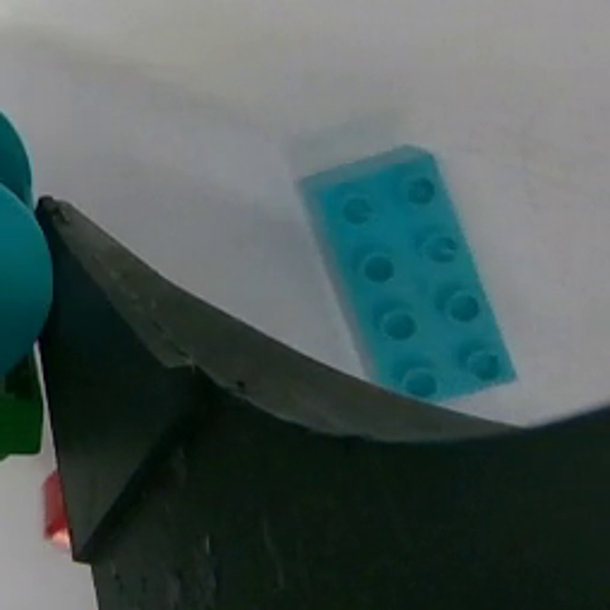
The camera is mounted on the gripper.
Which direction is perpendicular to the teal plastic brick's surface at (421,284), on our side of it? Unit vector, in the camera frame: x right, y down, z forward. (0.24, 0.27, -0.93)
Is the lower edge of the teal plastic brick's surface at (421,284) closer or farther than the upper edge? Farther
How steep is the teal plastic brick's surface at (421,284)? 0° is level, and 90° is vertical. 1°
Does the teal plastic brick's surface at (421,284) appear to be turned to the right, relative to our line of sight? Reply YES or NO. YES
